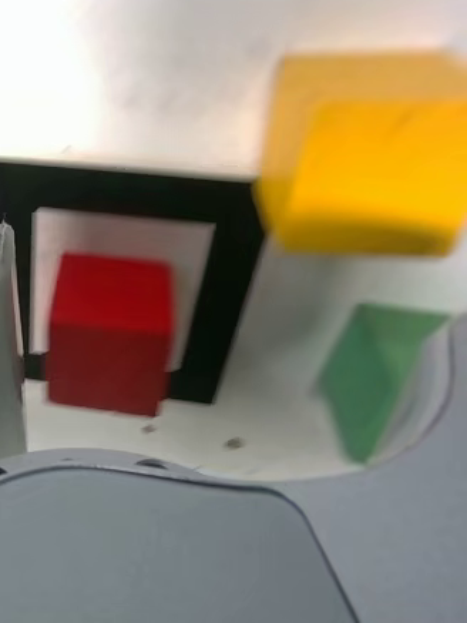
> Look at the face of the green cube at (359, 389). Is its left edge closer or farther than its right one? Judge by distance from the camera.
farther
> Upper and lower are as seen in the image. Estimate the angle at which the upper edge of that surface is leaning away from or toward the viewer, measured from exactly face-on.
3 degrees away
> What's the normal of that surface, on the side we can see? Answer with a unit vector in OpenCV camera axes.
(-0.97, -0.04, -0.22)
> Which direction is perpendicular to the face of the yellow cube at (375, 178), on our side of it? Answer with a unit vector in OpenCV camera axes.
(0.08, 0.61, -0.79)
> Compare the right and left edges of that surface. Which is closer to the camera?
left
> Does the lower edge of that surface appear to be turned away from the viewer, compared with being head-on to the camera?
yes
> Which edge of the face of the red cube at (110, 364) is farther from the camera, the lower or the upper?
lower
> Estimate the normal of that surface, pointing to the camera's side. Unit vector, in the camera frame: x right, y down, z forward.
(0.12, 0.64, -0.76)
